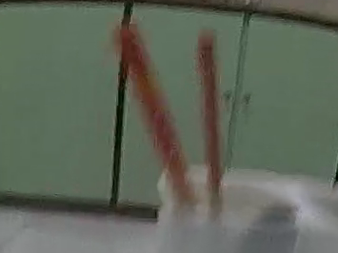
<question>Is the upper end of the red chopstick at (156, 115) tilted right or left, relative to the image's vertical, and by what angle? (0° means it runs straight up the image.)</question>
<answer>Left by 20°</answer>
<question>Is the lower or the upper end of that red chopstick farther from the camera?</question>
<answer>The lower end</answer>
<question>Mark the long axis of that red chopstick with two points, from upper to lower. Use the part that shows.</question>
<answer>(122, 23) and (189, 207)</answer>
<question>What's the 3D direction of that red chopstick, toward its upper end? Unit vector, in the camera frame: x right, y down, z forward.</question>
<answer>[-0.27, -0.82, -0.50]</answer>
